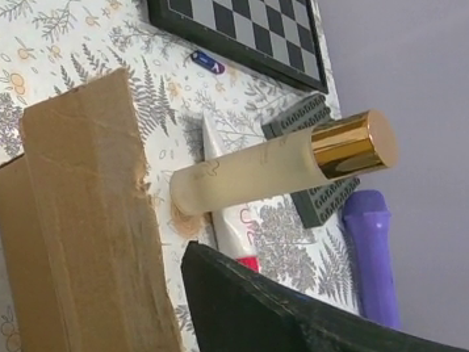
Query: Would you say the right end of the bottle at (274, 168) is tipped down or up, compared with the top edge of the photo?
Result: up
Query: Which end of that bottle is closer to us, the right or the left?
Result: right
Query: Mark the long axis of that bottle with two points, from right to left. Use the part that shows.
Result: (394, 136) and (171, 195)
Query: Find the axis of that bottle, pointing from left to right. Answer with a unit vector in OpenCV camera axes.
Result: [0.81, -0.23, -0.54]
